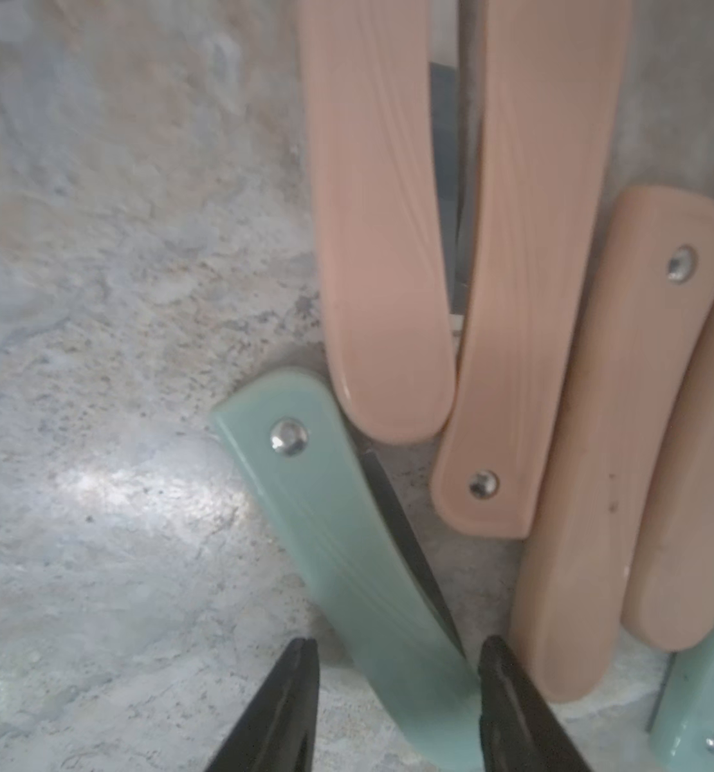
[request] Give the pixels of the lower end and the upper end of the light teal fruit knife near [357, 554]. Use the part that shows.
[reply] [475, 771] and [260, 377]
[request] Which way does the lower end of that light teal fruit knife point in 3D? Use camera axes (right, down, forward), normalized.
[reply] [0.46, 0.87, 0.14]
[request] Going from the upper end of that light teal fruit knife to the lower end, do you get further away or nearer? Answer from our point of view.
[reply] Further away.
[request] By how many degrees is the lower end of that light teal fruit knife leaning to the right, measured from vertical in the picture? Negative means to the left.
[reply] 29
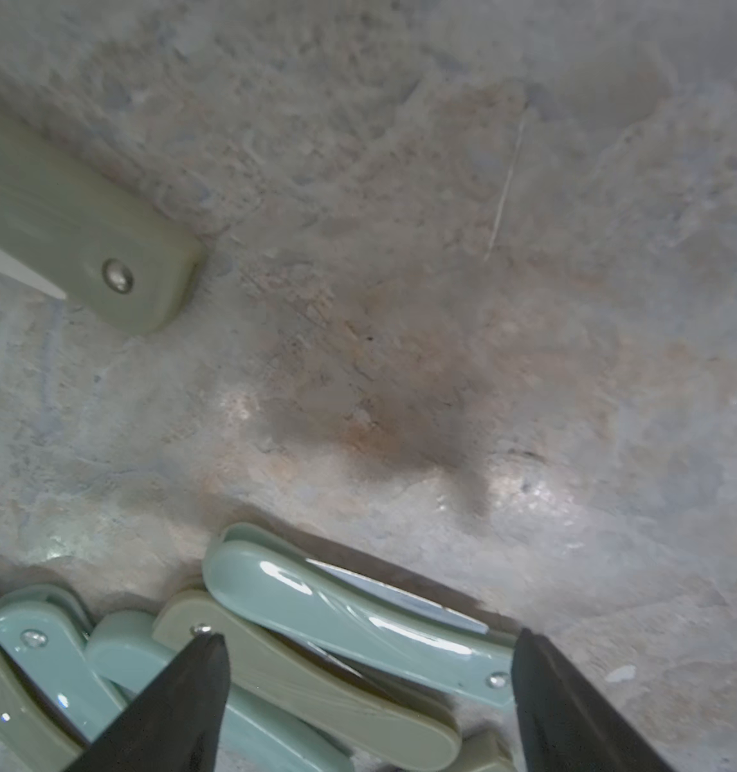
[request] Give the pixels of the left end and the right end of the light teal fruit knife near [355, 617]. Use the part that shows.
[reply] [204, 558] and [516, 679]
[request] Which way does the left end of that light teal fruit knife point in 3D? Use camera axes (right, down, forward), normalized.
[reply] [-0.87, -0.44, -0.22]
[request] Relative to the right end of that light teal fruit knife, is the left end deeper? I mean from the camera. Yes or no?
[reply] No.
